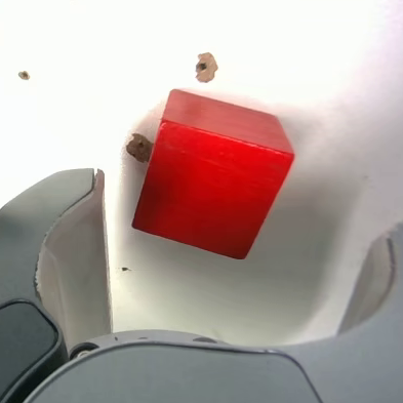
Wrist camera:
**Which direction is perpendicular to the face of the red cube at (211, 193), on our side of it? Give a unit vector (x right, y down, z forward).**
(-0.03, 0.45, -0.89)

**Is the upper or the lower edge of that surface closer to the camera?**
The upper edge.

